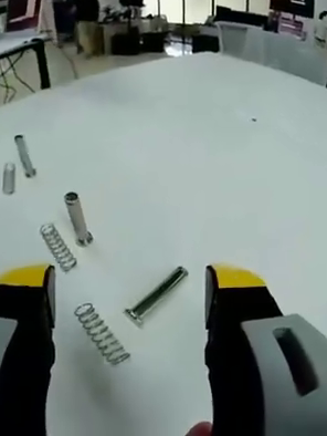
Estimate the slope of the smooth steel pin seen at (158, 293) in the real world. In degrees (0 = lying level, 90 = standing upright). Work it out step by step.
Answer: Ends: left (130, 317); right (184, 267)
Axis, right to left (right, down, forward): x=-0.66, y=0.57, z=-0.48
Up: x=0.05, y=-0.65, z=-0.75
Result: 3 degrees
